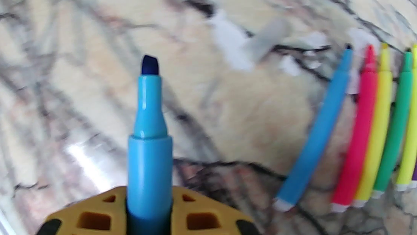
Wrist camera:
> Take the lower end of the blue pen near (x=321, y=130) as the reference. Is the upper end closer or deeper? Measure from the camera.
Deeper.
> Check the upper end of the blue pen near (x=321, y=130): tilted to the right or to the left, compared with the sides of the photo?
Right.
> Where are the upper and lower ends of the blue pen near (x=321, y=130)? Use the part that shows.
(x=349, y=44) and (x=279, y=210)
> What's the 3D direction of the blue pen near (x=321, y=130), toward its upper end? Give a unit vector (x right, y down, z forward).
(0.49, -0.87, 0.08)
